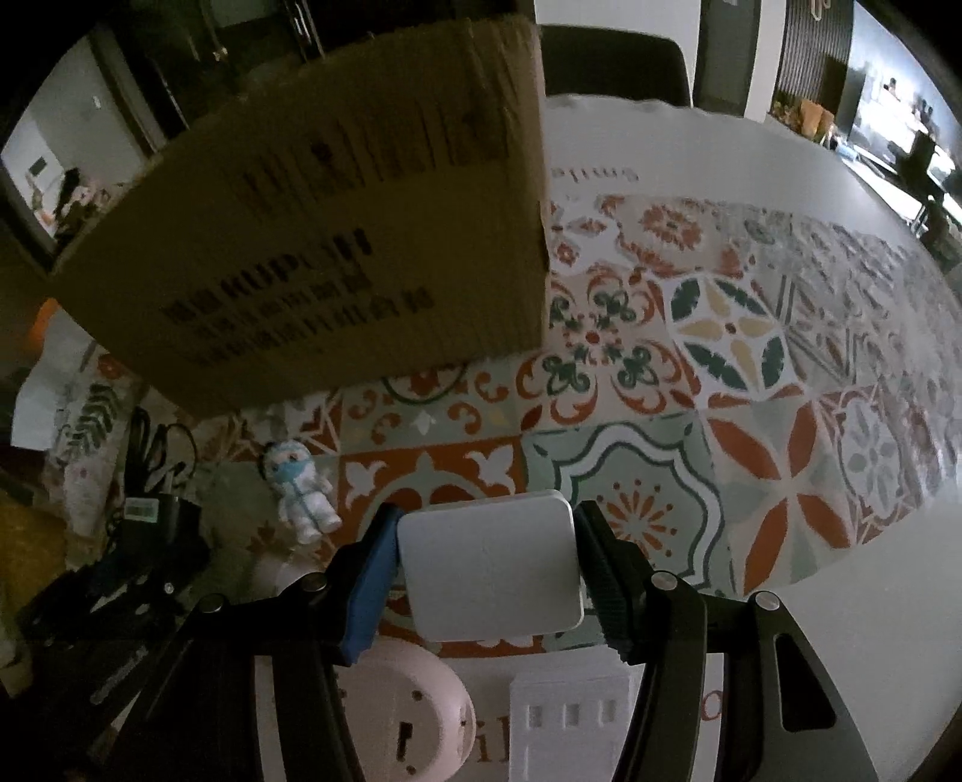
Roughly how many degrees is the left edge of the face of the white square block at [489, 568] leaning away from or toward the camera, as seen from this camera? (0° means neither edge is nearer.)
away by 6 deg
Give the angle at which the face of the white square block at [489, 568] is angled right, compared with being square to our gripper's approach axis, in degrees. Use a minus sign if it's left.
-7
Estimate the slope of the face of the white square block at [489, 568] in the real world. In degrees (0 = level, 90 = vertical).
13 deg
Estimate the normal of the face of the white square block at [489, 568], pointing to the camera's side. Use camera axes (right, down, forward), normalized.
(-0.12, -0.27, -0.95)
